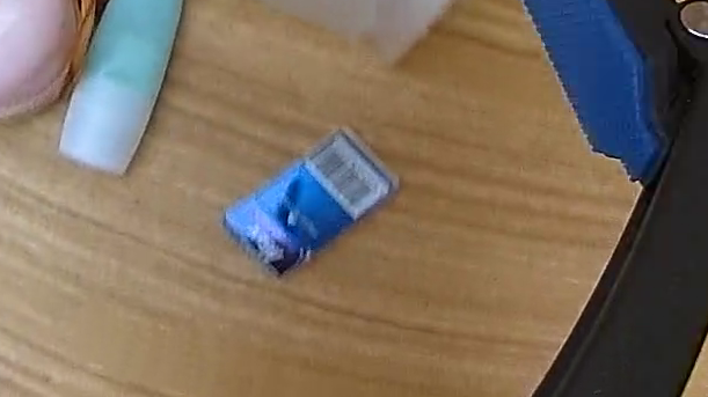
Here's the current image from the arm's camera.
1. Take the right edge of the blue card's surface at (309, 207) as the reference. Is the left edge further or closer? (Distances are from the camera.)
closer
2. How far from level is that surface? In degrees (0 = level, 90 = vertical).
1°
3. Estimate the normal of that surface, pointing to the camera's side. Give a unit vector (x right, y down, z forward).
[0.24, -0.12, -0.96]
